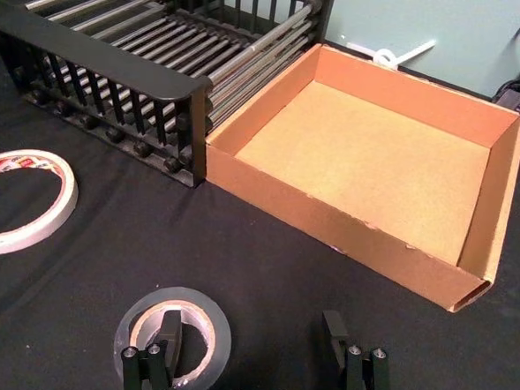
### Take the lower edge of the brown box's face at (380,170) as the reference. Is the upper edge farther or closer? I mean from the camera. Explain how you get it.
Normal (right, down, forward): x=0.09, y=-0.67, z=-0.74
Result: Farther.

